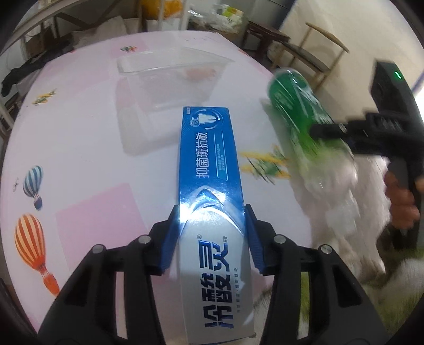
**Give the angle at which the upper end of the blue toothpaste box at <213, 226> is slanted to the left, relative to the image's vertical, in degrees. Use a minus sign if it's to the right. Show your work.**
Ends: upper <204, 105>; lower <223, 343>
Result: 5

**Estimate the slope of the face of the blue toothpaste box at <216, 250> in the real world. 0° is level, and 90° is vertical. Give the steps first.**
Normal (right, down, forward): x=0.08, y=-0.47, z=-0.88
Up: x=0.19, y=-0.45, z=-0.87
Result: 6°

